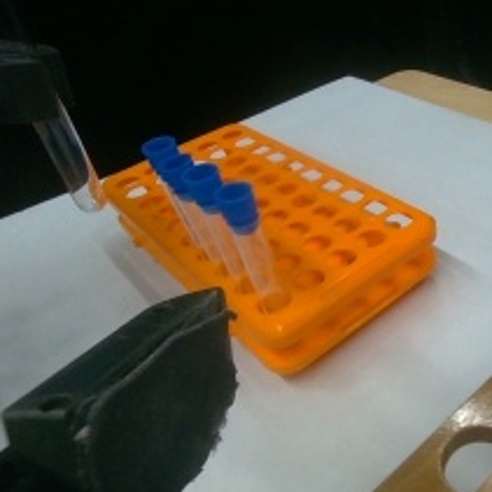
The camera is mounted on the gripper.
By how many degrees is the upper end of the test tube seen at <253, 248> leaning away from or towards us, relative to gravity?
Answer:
7° towards
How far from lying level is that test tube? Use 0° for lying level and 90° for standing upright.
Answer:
83°
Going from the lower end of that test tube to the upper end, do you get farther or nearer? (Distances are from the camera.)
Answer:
nearer
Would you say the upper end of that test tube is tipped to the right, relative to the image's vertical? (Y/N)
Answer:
N
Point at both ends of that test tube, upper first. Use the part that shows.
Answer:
<229, 183> and <276, 310>
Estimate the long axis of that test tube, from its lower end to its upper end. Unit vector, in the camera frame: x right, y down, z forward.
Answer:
x=-0.26, y=-0.71, z=-0.65
